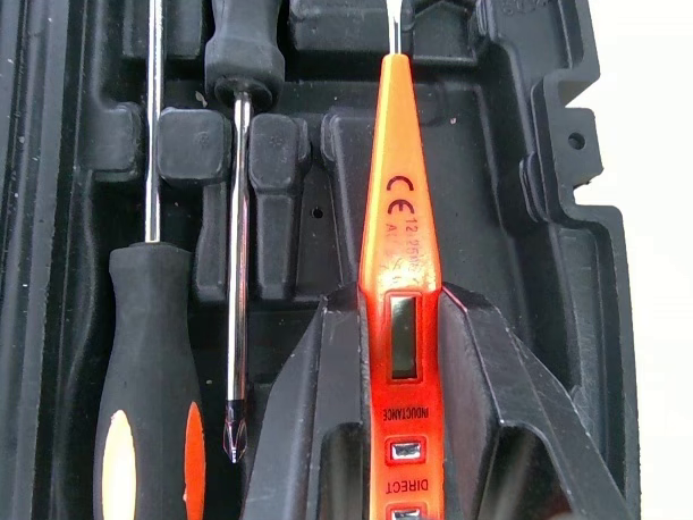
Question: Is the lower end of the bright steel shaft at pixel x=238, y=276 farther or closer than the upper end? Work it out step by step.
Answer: Ends: lower x=234, y=462; upper x=242, y=92
Axis, upper to lower (right, down, forward): [0.01, 0.99, -0.16]
Result: Closer.

